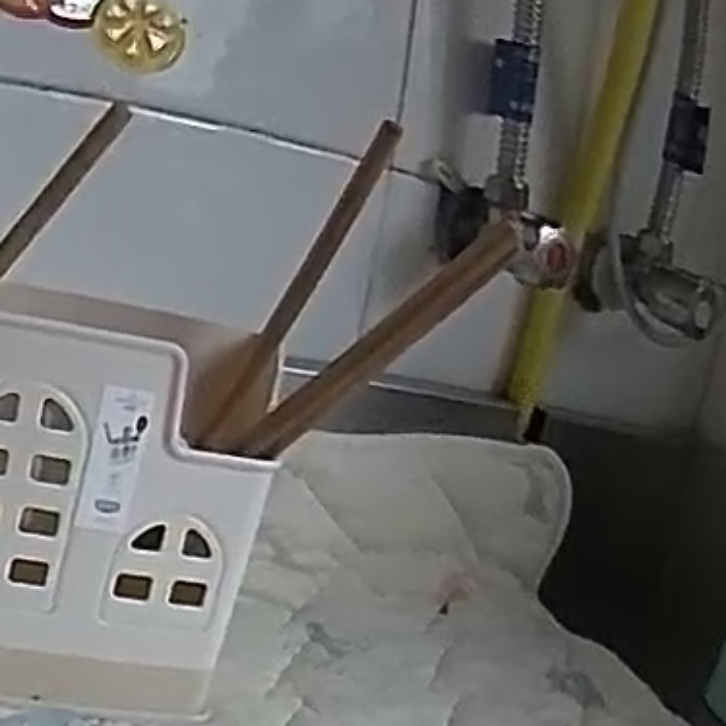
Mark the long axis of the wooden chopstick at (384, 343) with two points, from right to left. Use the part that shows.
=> (520, 228) and (245, 457)
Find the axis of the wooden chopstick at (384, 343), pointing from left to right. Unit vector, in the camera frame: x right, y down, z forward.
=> (0.75, -0.60, -0.28)
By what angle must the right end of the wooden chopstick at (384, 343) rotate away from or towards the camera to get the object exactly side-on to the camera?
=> turn it 15 degrees away from the camera
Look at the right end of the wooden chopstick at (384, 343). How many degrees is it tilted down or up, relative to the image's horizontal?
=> 40 degrees up
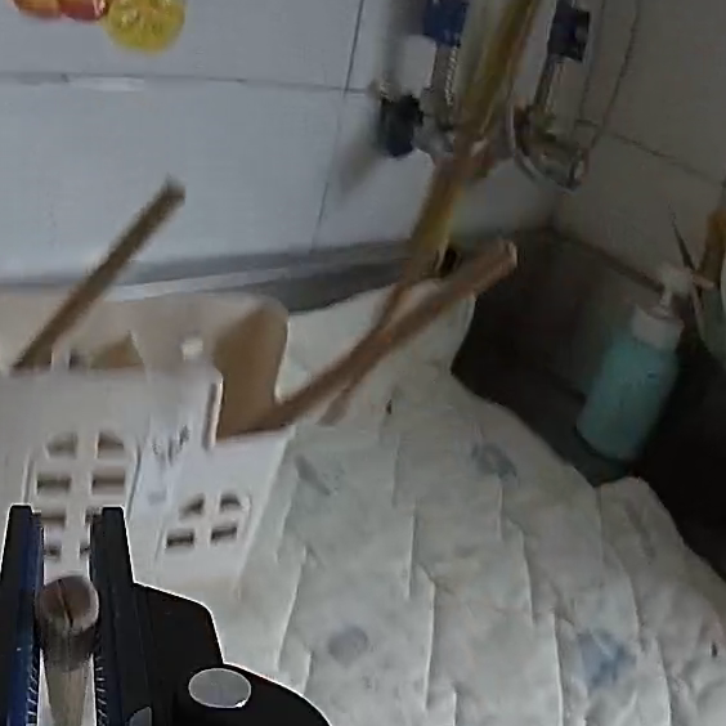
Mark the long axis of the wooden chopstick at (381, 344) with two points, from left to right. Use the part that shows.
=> (245, 438) and (513, 245)
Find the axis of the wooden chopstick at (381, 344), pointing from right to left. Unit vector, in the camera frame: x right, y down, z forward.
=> (-0.78, 0.53, 0.34)
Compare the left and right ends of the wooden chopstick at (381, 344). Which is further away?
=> the left end
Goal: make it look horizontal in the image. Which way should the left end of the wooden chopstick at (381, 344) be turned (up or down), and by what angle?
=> turn it 36 degrees up
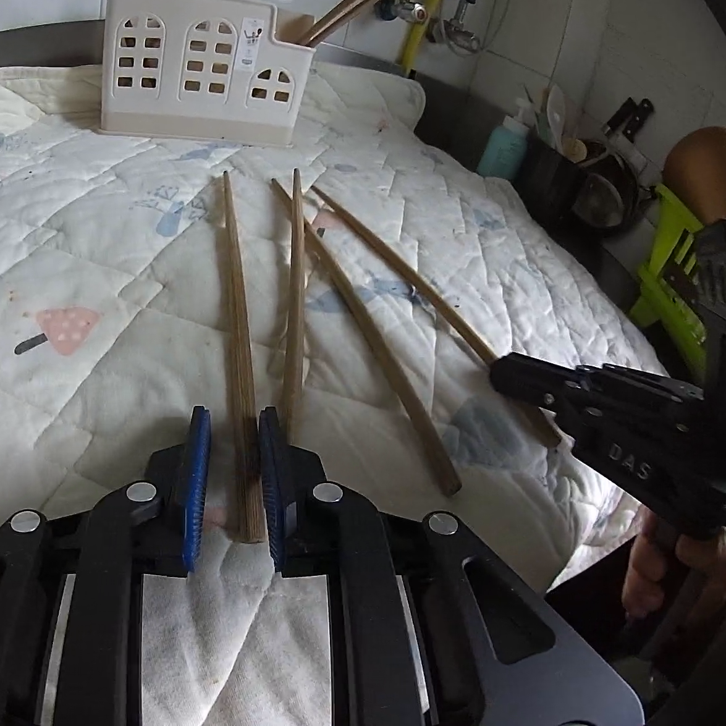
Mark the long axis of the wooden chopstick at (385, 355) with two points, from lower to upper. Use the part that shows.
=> (455, 494) and (302, 221)
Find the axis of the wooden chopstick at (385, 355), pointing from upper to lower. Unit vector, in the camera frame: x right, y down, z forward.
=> (0.42, 0.79, -0.45)
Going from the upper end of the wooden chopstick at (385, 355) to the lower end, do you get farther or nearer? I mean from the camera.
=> nearer
